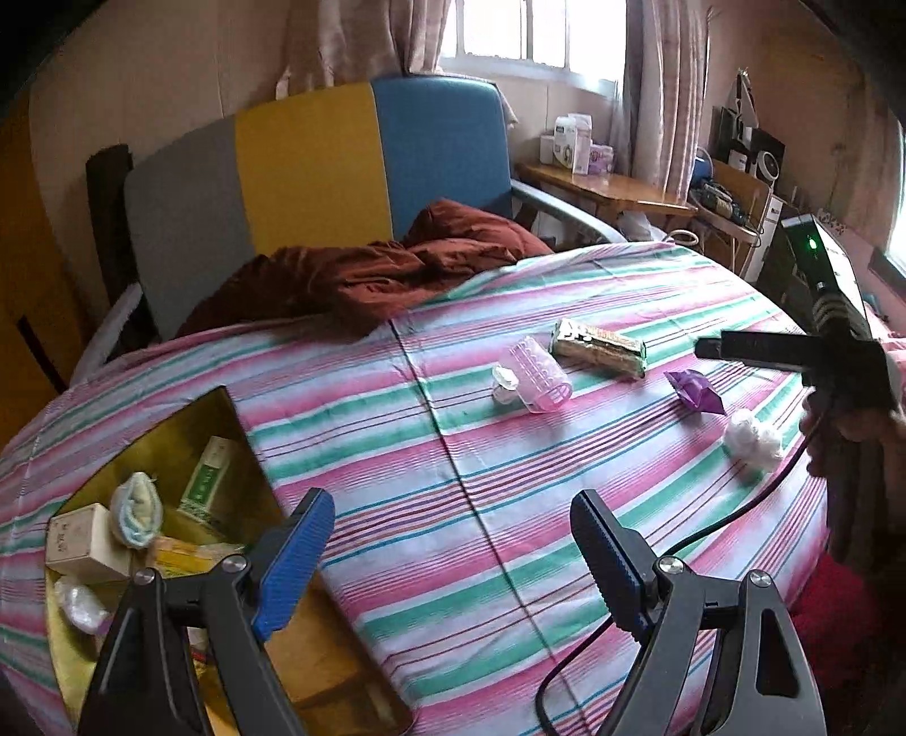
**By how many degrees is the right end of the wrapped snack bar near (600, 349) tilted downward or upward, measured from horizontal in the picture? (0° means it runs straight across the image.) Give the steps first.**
Ends: right (648, 366); left (552, 333)
Result: downward by 19 deg

